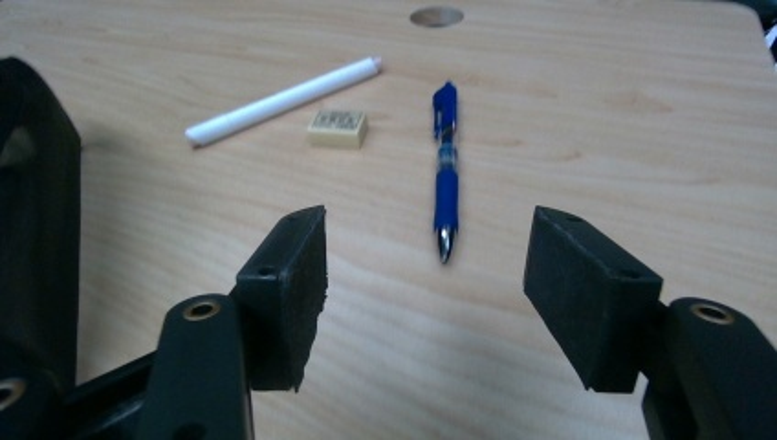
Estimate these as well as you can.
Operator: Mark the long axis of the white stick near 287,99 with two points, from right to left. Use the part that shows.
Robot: 380,61 and 189,141
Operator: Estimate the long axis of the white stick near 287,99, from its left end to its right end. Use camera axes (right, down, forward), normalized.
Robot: [0.81, -0.48, 0.34]
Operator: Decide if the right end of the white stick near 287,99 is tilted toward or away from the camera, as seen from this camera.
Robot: Away
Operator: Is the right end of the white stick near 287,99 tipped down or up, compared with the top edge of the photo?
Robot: Up
